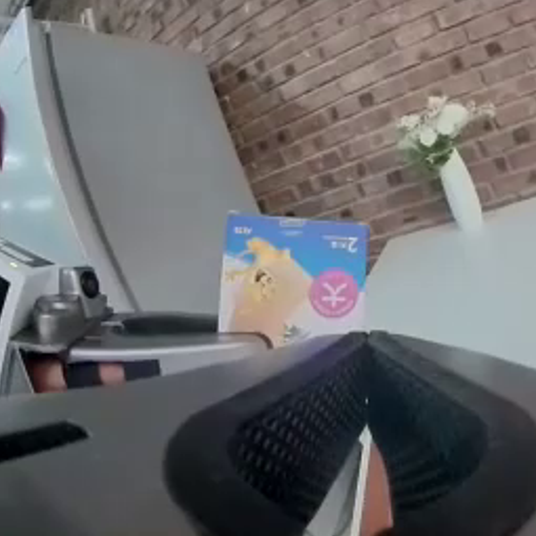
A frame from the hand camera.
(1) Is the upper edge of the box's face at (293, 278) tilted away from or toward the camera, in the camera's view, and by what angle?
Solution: Toward the camera by 10 deg.
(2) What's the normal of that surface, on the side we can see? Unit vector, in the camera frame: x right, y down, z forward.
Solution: [-0.03, 0.14, -0.99]
